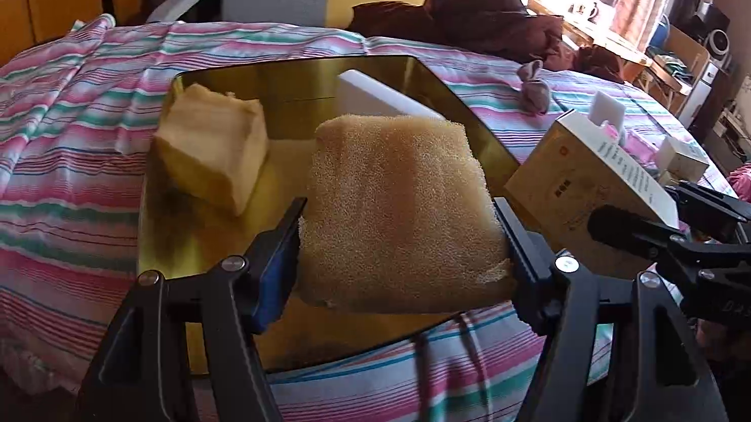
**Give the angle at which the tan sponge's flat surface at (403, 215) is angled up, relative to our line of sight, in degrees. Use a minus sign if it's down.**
27

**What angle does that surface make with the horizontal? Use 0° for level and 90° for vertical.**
15°.

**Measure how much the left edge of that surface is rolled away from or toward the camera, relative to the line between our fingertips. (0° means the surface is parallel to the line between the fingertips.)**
2° away.

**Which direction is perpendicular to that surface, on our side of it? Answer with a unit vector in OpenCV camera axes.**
[-0.07, -0.48, -0.88]

